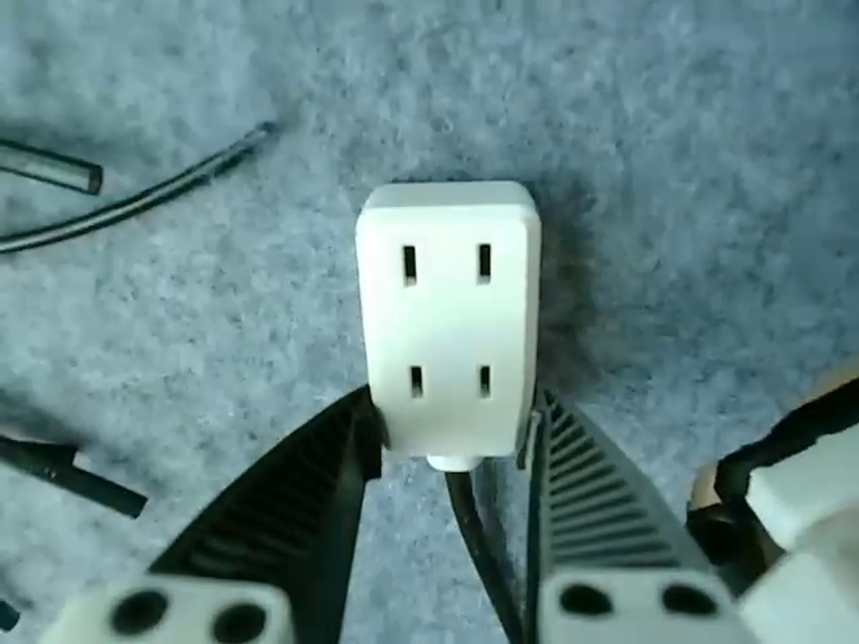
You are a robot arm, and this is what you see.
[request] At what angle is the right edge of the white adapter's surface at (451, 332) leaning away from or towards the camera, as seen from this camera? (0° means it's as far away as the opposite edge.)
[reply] towards by 4 degrees
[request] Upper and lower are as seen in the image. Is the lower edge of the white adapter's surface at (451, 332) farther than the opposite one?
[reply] yes
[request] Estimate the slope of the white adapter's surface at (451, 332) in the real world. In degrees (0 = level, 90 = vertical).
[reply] 4 degrees
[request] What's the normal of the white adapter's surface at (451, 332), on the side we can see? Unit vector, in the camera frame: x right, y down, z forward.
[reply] x=-0.09, y=0.45, z=-0.89
